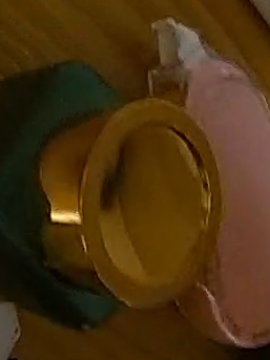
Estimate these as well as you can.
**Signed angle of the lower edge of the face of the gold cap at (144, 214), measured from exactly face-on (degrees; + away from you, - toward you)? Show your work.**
Normal (right, down, forward): x=0.64, y=0.01, z=-0.77
Result: 4

